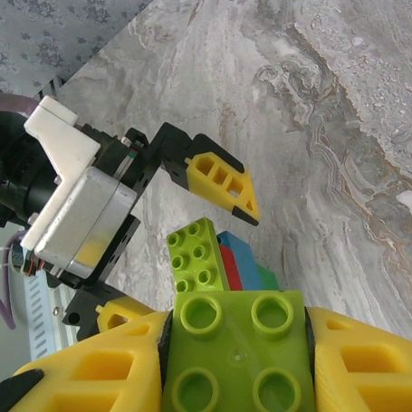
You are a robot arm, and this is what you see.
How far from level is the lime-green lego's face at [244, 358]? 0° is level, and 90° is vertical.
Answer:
27 degrees
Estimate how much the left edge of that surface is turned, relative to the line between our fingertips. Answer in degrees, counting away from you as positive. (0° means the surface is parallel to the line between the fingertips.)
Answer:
4
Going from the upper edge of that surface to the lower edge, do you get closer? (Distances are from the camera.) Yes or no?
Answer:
yes
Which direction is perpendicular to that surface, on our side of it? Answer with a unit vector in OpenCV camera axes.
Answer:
(-0.14, -0.61, -0.78)
